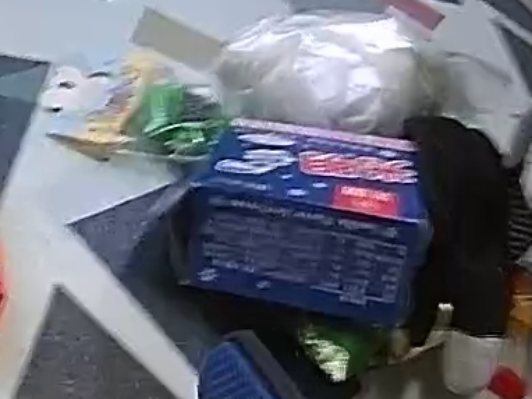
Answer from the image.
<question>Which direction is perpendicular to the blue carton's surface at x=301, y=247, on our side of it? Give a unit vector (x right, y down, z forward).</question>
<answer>[-0.17, 0.40, -0.90]</answer>
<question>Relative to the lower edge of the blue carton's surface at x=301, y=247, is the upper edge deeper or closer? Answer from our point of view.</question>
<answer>closer</answer>
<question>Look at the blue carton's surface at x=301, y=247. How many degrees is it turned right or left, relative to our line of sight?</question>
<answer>left by 9 degrees</answer>
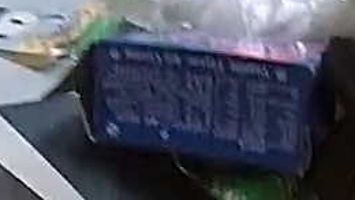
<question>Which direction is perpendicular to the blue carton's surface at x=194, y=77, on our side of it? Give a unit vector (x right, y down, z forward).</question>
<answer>[-0.33, 0.19, -0.92]</answer>
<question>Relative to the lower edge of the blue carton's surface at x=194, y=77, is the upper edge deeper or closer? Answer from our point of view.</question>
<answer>closer</answer>
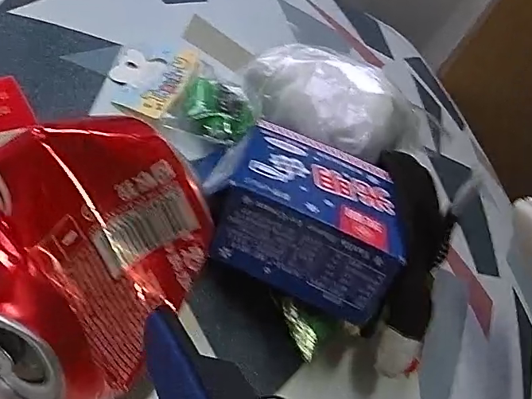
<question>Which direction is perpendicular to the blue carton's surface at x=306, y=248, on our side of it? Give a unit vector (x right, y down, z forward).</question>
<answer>[-0.21, 0.53, -0.82]</answer>
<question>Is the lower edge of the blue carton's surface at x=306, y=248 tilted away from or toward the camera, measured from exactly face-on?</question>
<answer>away</answer>
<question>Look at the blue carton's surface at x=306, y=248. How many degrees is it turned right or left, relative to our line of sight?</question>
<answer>left by 11 degrees</answer>
